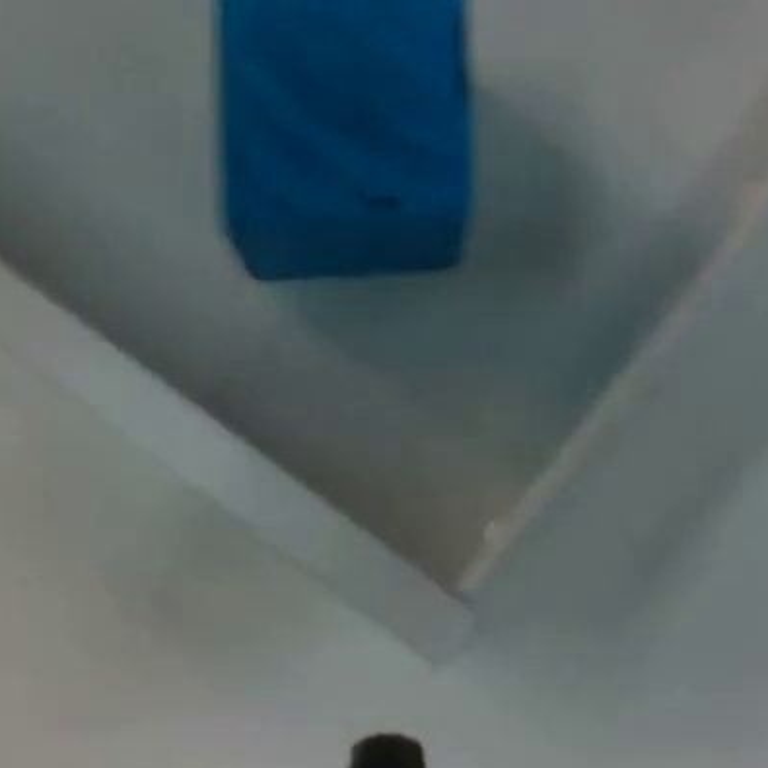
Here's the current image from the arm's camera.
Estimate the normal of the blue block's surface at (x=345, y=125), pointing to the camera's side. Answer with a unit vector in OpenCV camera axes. (-0.03, -0.19, -0.98)
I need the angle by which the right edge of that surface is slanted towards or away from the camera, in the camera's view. Towards the camera by 4°.
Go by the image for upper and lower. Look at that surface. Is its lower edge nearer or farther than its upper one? Nearer.
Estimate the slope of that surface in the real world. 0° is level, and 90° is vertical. 7°.
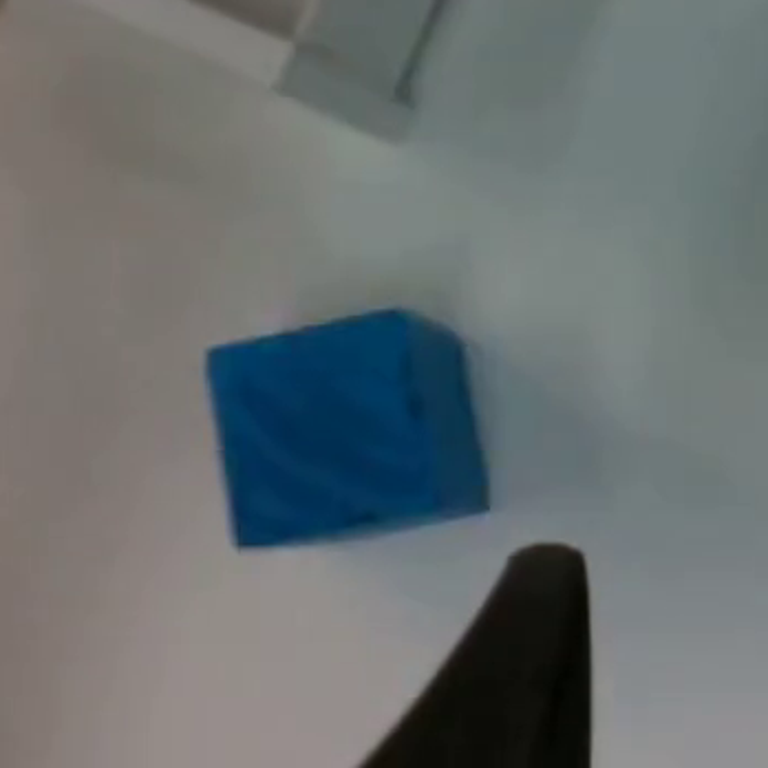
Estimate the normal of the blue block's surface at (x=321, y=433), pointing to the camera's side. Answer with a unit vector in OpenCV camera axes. (-0.31, -0.14, -0.94)
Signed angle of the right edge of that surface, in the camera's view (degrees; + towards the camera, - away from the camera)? 21
